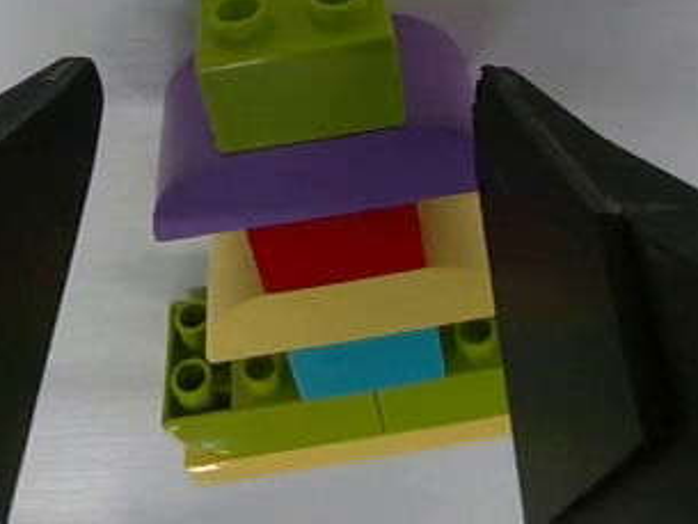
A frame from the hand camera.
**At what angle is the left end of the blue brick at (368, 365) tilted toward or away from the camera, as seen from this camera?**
6° away

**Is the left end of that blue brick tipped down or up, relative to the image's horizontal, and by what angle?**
11° down

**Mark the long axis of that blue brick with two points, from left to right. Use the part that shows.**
(293, 380) and (442, 351)

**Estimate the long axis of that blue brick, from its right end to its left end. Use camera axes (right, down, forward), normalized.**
(-0.97, 0.20, 0.10)

